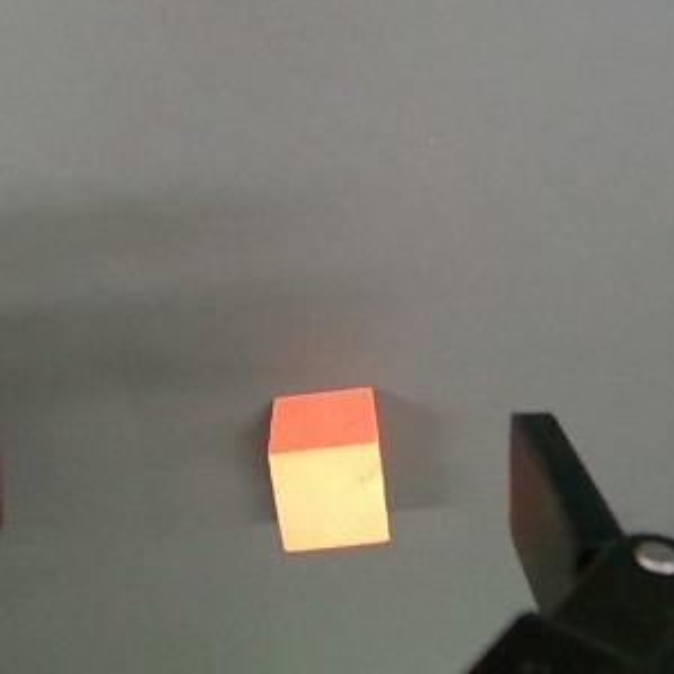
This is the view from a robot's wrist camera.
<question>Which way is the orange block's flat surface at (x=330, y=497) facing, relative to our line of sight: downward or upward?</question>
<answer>Downward</answer>
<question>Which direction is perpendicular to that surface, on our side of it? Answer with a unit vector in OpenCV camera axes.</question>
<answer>(0.06, 0.40, -0.92)</answer>
